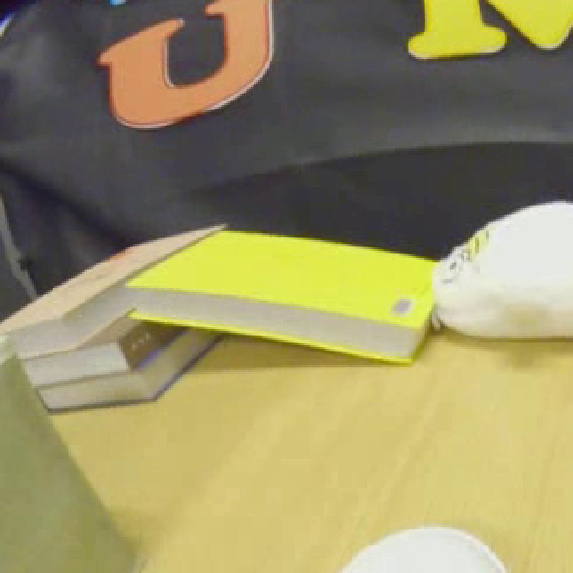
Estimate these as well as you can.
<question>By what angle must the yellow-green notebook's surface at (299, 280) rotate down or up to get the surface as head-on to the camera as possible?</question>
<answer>turn it 62° down</answer>
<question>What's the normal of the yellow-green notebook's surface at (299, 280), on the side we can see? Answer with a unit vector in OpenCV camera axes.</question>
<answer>(0.02, -0.88, -0.48)</answer>
